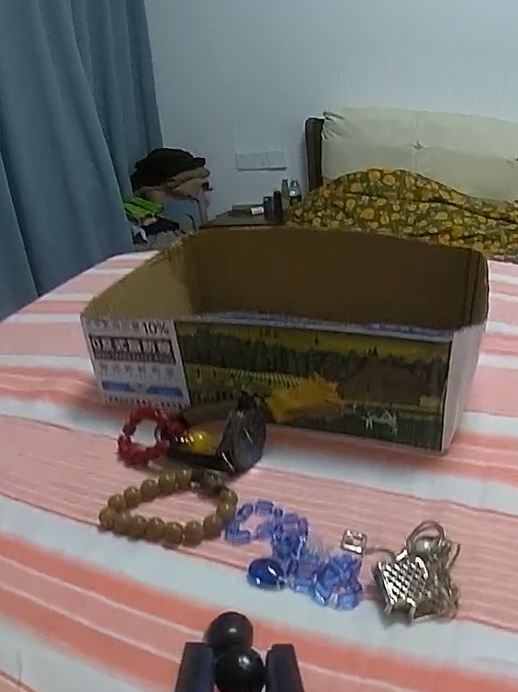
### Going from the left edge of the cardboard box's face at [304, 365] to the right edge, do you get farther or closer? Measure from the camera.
Closer.

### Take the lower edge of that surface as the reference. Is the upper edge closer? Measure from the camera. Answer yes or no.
Yes.

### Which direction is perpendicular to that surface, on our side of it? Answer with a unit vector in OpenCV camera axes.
[-0.35, 0.42, -0.84]

